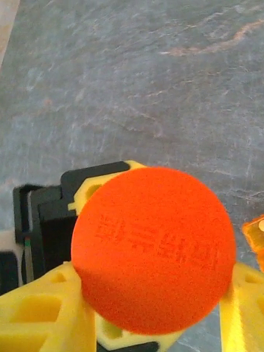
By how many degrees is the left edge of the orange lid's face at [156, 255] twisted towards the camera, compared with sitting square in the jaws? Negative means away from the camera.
2
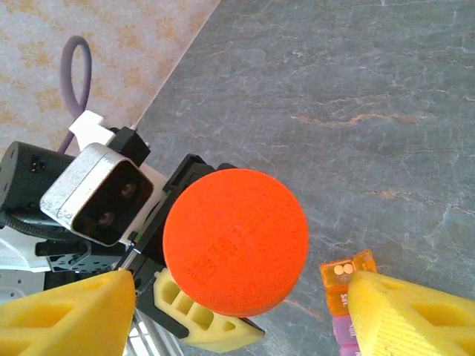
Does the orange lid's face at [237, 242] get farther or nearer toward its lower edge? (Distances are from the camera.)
nearer
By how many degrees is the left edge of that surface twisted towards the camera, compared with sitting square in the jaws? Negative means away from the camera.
-2
